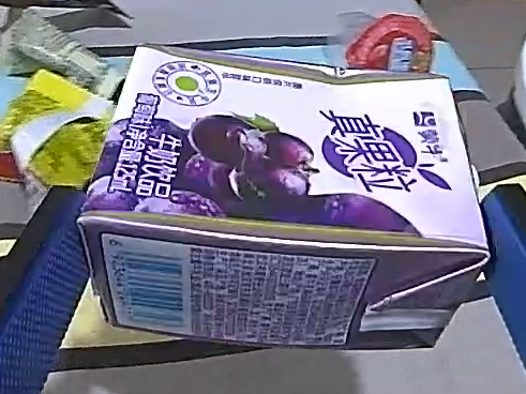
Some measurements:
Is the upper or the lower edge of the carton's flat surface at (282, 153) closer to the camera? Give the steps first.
Normal (right, down, forward): (0.09, -0.66, -0.74)
Result: Lower.
